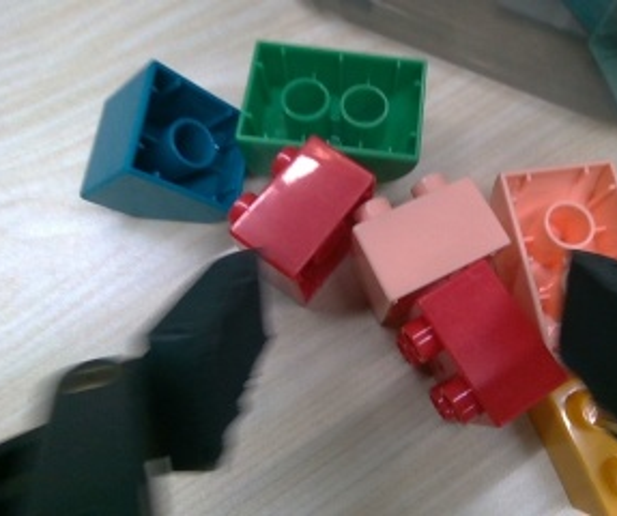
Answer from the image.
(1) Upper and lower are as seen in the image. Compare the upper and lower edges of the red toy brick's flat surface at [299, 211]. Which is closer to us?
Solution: lower
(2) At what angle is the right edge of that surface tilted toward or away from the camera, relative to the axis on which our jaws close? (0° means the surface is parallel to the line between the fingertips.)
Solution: away by 3°
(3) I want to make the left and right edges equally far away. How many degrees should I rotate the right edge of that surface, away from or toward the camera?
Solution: turn it away from the camera by 6°
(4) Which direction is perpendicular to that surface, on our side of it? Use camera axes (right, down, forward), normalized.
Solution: [-0.08, -0.25, -0.96]
